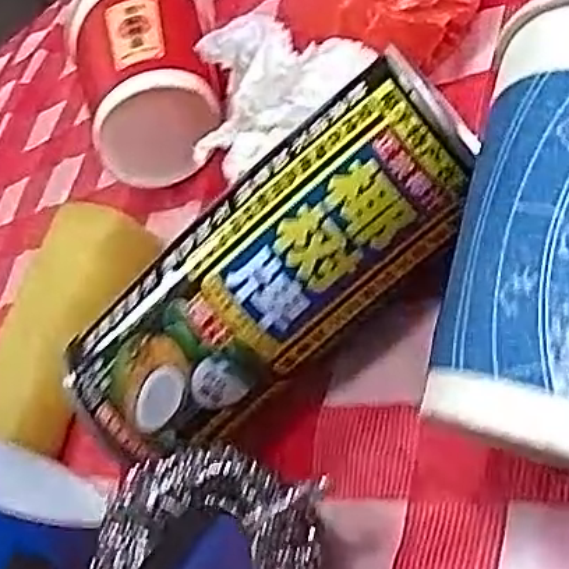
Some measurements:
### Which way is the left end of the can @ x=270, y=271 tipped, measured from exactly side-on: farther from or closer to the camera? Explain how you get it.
Ends: left x=96, y=439; right x=454, y=110
Axis, right to left (right, down, forward): (-0.71, 0.63, 0.30)
Result: Farther.

